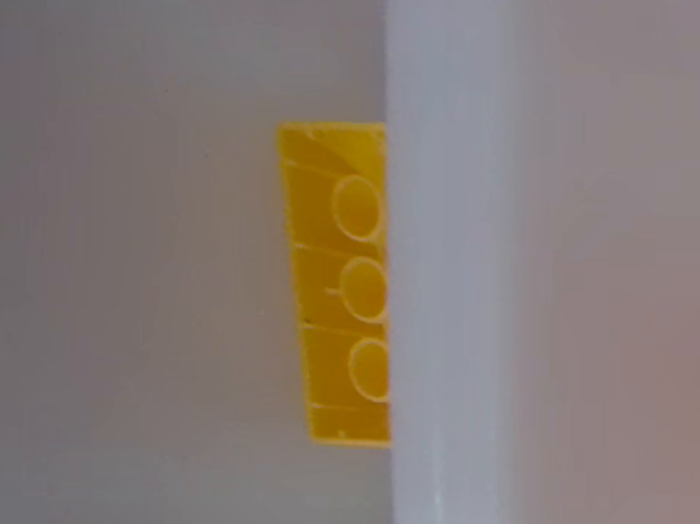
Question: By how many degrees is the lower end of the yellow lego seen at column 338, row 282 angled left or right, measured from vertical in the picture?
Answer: right by 6°

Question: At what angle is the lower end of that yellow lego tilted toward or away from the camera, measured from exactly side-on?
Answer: toward by 5°

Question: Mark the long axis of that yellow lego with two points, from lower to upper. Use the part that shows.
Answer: column 353, row 443 and column 321, row 109

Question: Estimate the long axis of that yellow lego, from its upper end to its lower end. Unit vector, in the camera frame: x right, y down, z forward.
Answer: [-0.04, 0.99, -0.10]

